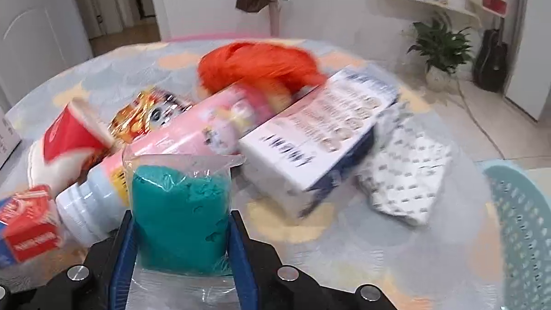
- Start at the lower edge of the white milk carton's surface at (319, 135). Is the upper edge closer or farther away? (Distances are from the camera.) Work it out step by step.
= Normal (right, down, forward): x=0.05, y=-0.64, z=-0.77
Result: Farther away.
